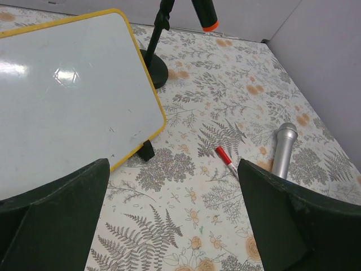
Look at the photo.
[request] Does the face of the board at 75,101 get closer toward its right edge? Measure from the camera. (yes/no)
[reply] no
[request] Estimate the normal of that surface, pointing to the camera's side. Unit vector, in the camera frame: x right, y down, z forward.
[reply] [0.75, 0.02, -0.66]
